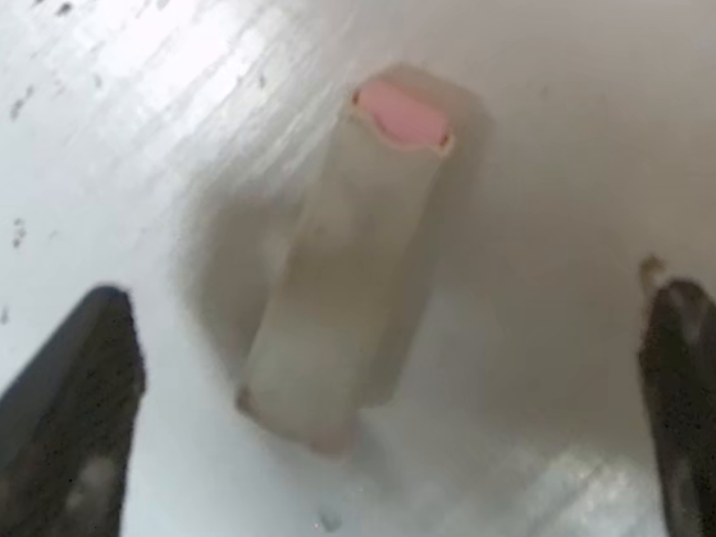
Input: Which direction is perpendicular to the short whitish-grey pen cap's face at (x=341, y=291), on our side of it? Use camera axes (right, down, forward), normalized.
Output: (-0.25, 0.50, -0.83)
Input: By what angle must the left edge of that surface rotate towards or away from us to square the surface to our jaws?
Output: turn it 13 degrees towards us
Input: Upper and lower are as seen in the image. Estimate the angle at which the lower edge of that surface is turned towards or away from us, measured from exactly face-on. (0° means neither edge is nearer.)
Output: 33 degrees away from us
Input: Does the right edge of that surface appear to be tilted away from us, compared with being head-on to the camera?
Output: no
